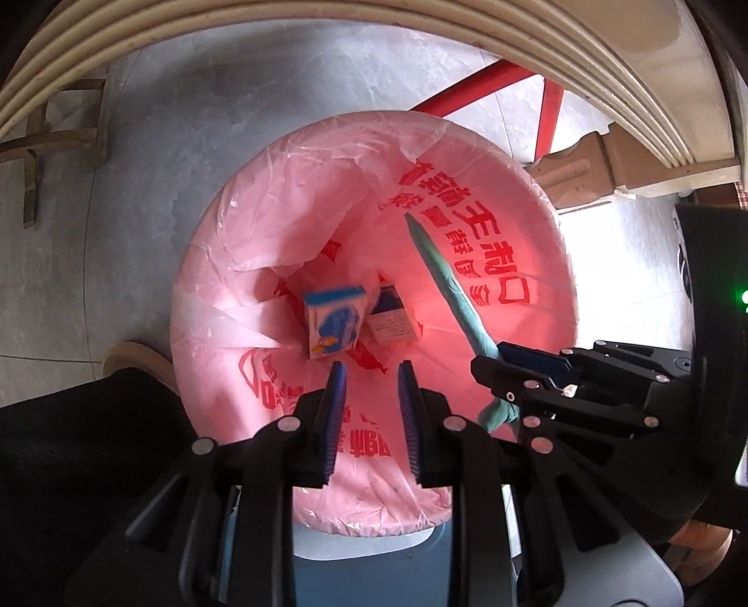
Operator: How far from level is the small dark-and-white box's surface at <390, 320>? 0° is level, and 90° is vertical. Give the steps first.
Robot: Normal (right, down, forward): x=-0.25, y=0.56, z=-0.79
Up: x=0.27, y=0.04, z=-0.96
Result: 44 degrees.
